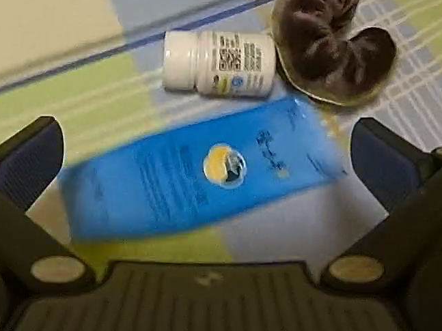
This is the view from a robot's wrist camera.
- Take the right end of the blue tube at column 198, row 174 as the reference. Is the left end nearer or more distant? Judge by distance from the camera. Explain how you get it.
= Ends: left column 64, row 214; right column 331, row 127
Axis, right to left (right, down, forward): x=-0.84, y=0.29, z=-0.45
Result: Nearer.
